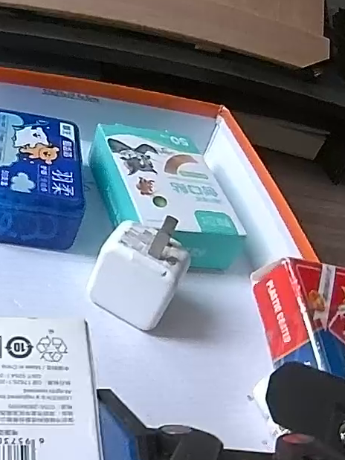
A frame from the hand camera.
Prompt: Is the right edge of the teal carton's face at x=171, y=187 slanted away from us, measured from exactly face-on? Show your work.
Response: Normal (right, down, forward): (0.37, -0.71, -0.60)
Result: Yes

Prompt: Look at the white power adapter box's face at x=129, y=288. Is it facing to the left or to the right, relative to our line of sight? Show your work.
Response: Normal (right, down, forward): (-0.31, 0.48, -0.82)
Result: Left

